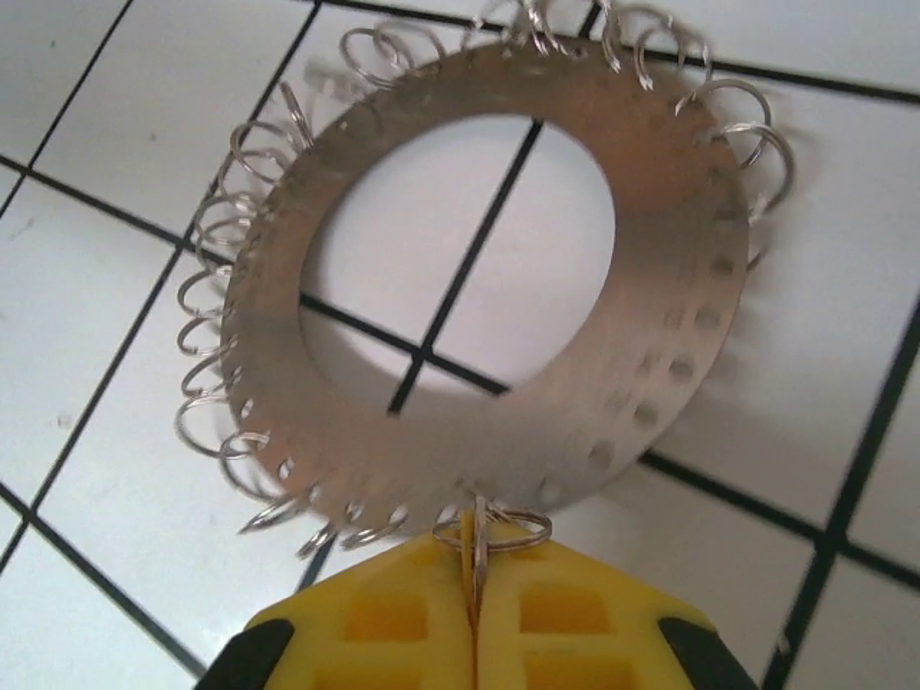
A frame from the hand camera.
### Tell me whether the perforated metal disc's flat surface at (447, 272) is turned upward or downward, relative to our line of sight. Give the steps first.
Normal (right, down, forward): x=-0.31, y=-0.26, z=-0.91
Result: upward

